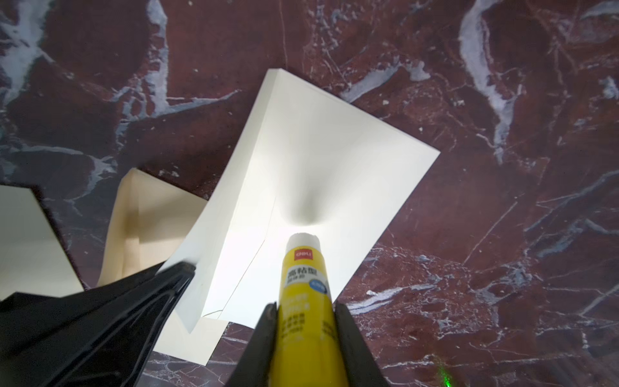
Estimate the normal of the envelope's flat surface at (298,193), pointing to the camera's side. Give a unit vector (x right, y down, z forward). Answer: (-0.02, 0.47, -0.88)
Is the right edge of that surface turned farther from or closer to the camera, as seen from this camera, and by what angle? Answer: 4 deg closer
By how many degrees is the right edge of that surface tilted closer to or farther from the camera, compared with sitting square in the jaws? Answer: 2 deg closer
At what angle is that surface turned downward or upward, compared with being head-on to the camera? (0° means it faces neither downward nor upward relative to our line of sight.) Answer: 28 deg down
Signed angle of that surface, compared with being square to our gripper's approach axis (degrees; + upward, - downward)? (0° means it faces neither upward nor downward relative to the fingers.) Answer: -1
